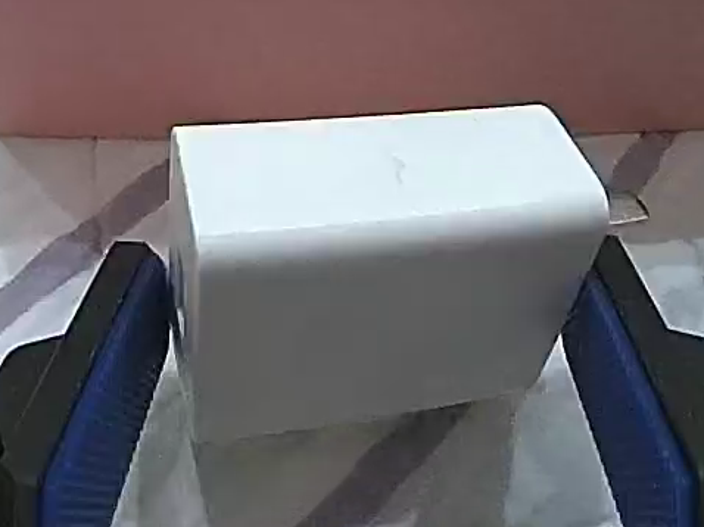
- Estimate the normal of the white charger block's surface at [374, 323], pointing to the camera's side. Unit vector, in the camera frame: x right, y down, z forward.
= x=0.22, y=0.77, z=-0.60
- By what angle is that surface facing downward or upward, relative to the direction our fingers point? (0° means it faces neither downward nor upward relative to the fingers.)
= down by 22°
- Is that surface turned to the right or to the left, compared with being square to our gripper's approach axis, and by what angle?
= right by 13°
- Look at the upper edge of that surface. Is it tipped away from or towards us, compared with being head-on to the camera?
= towards
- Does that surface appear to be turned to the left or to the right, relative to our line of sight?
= right
